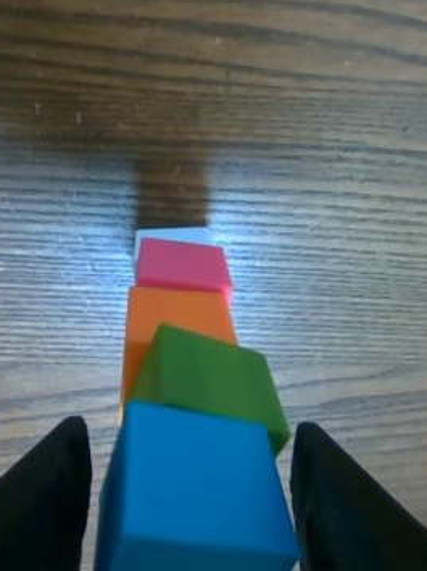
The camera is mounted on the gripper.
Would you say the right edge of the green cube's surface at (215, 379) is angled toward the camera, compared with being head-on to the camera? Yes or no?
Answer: No.
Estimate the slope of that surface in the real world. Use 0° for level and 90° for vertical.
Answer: 87 degrees.
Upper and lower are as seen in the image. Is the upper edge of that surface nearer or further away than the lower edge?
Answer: Further away.
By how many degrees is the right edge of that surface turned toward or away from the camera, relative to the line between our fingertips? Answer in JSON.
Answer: {"direction": "away", "degrees": 19}
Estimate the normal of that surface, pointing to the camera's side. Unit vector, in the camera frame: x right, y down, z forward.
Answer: (0.31, -0.83, -0.46)
